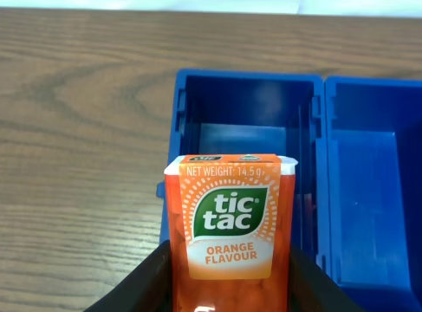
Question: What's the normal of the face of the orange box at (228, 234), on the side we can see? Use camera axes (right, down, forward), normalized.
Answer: (-0.07, 0.16, -0.98)

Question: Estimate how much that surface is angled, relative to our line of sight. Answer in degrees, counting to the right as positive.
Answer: -1

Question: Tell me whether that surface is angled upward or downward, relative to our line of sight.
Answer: Downward

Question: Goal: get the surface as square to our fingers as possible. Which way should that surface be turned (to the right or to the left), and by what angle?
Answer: Turn it 3 deg to the left

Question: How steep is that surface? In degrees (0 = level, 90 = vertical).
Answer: 24 deg

